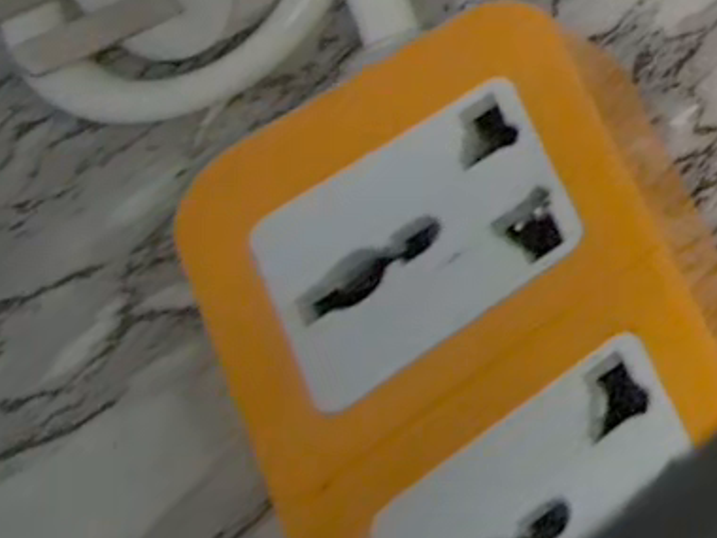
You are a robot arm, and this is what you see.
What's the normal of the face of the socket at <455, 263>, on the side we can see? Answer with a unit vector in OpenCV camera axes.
(-0.44, -0.27, -0.86)
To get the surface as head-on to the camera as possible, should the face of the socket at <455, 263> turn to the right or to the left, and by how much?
Turn it 25 degrees right.
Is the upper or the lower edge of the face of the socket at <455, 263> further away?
Upper.
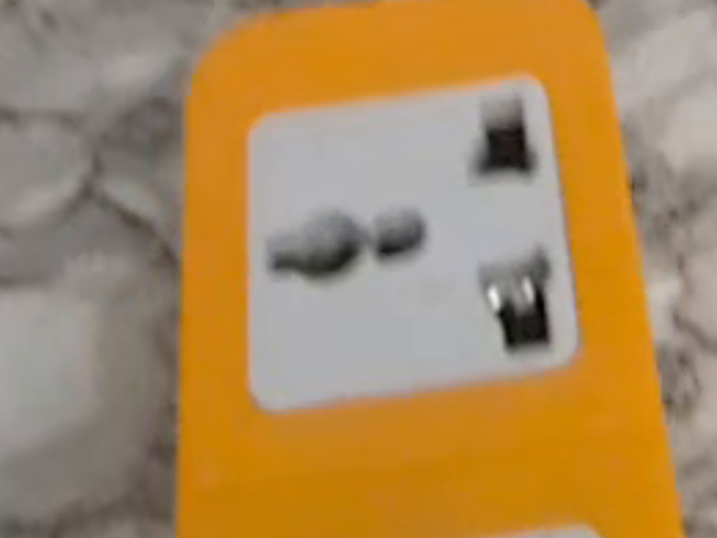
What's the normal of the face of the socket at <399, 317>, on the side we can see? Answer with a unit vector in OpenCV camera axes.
(-0.14, -0.50, -0.86)
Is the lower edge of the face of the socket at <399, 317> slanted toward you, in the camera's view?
Yes.
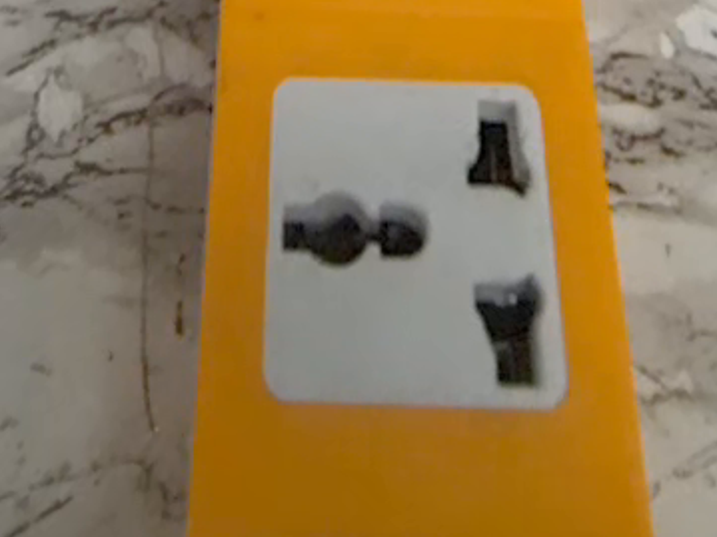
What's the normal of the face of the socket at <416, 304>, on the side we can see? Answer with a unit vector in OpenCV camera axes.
(0.07, -0.32, -0.94)
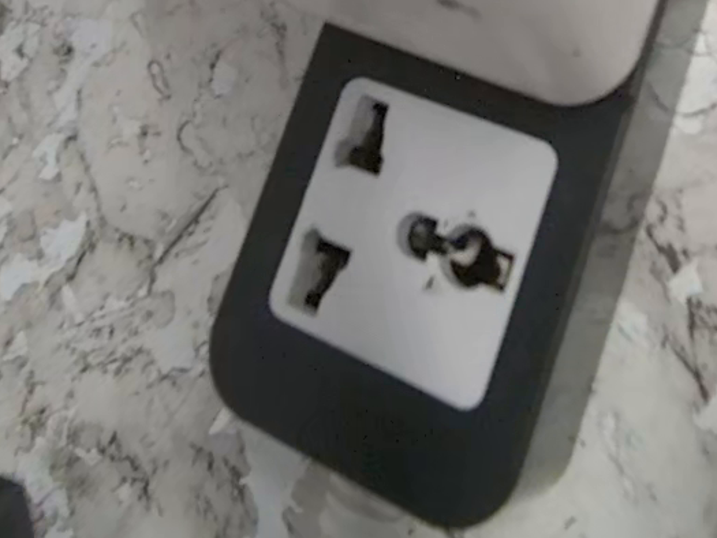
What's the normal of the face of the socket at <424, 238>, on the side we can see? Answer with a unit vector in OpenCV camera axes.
(-0.40, -0.04, -0.92)
